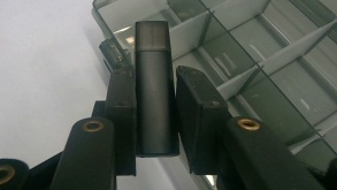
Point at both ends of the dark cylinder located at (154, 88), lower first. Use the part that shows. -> (158, 156) and (150, 20)
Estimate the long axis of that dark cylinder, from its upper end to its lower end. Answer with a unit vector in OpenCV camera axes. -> [0.08, 0.90, -0.43]
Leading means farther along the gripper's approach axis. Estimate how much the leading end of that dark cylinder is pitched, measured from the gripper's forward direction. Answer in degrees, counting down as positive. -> -46
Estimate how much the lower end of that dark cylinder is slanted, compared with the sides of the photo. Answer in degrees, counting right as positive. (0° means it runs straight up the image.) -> 4
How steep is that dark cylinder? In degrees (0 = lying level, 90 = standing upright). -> 4°
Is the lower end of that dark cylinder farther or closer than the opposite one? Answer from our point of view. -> Closer
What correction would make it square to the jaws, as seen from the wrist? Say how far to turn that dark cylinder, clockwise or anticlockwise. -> Turn it clockwise by 2°
